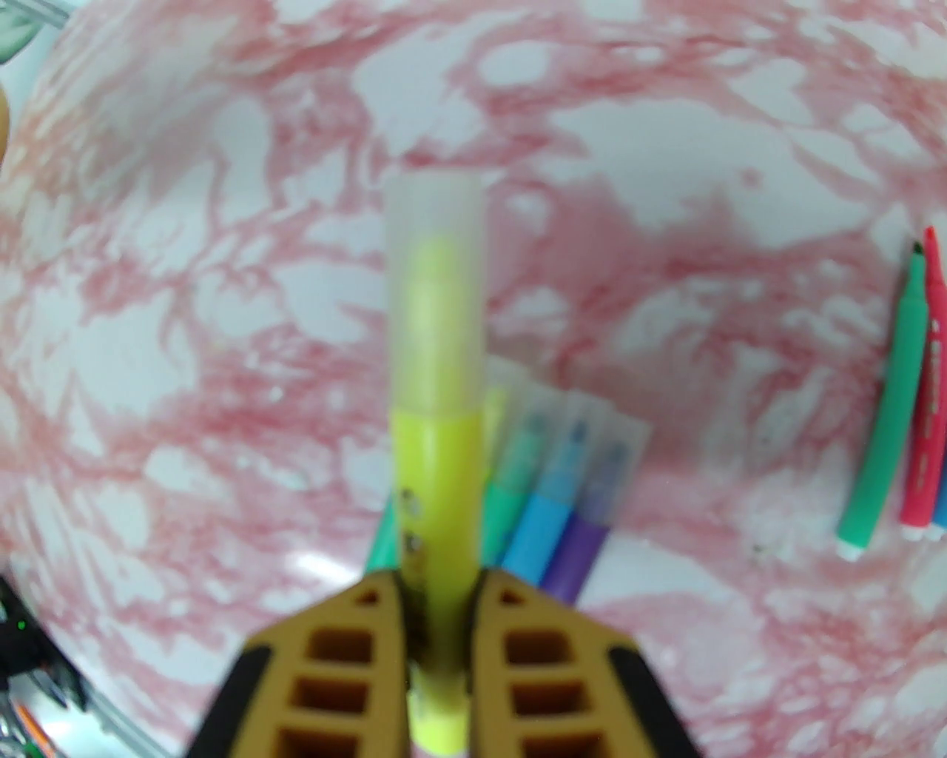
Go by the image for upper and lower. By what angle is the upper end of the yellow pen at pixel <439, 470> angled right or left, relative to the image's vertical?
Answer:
0°
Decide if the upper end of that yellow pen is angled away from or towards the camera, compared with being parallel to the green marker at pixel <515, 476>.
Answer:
towards
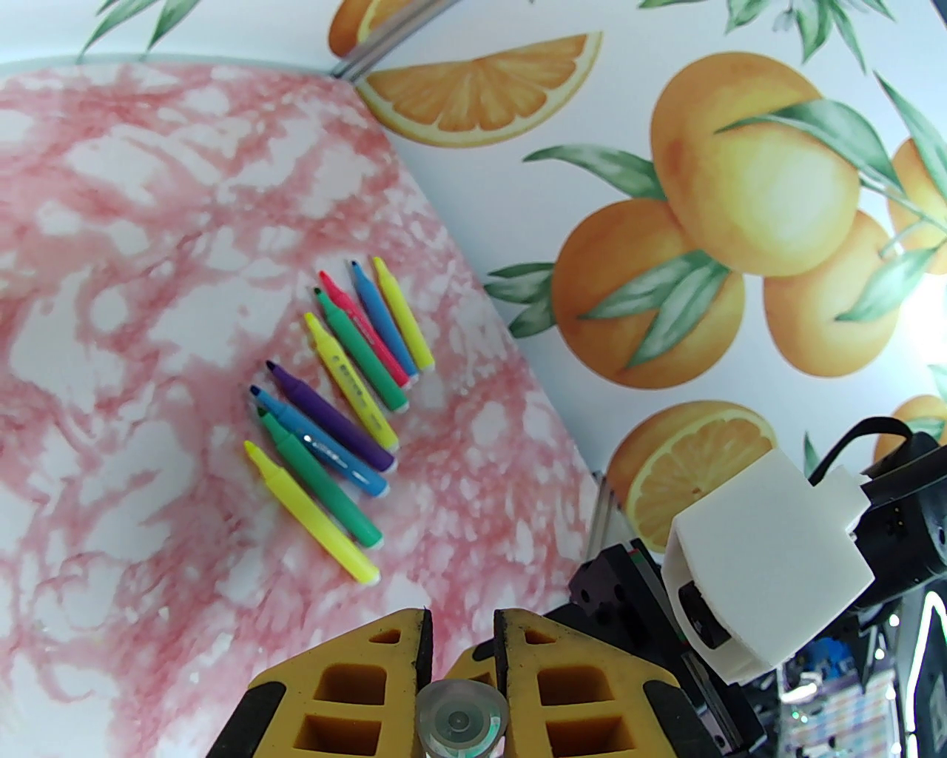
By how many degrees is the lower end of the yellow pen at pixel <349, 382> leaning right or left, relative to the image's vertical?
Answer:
32° right
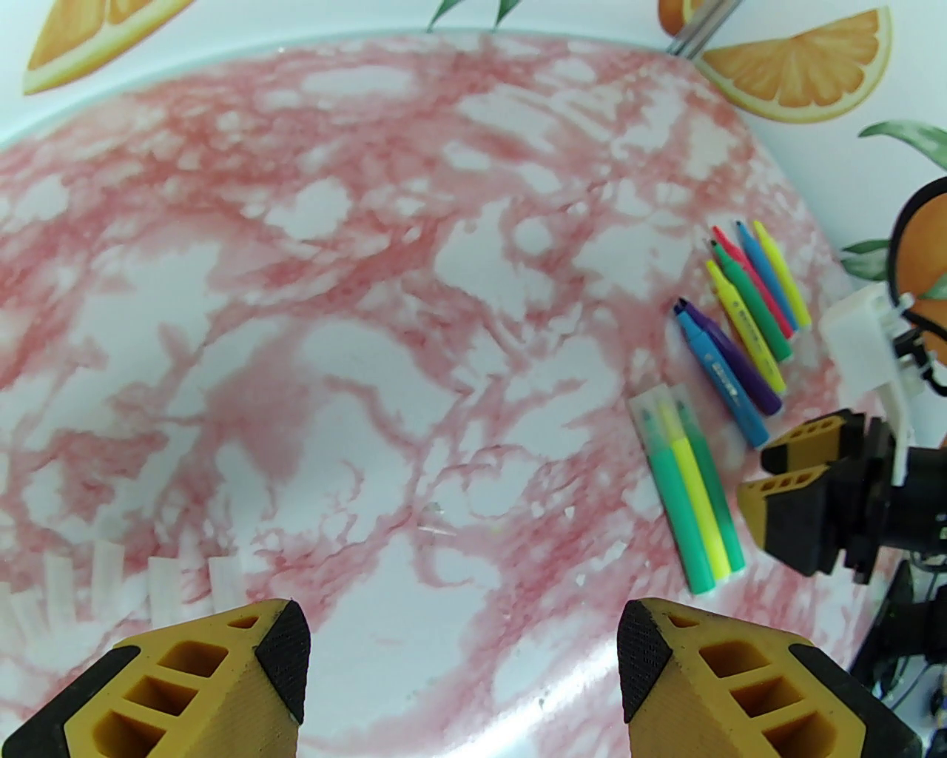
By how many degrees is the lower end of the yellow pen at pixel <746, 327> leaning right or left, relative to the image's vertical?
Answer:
29° right
